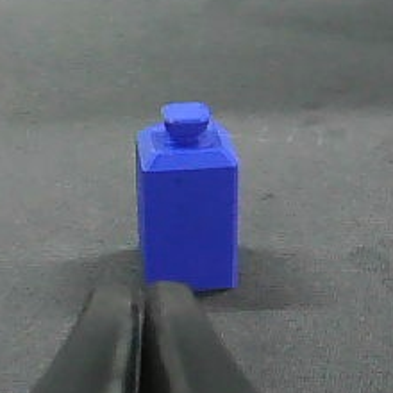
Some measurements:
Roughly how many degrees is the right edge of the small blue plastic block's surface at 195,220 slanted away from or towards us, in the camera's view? away by 7 degrees
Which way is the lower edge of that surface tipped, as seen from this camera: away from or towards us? away
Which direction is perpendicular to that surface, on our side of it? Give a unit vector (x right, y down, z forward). [0.11, 0.48, -0.87]
